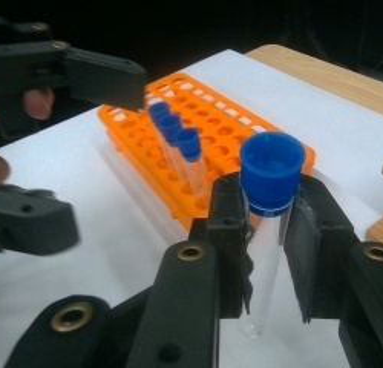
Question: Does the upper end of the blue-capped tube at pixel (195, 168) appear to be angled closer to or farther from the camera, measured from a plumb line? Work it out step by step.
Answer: Ends: upper (185, 128); lower (205, 207)
Axis, lower to upper (right, down, forward): [-0.17, -0.59, -0.79]
Up: [-0.22, -0.71, -0.67]
Result: closer

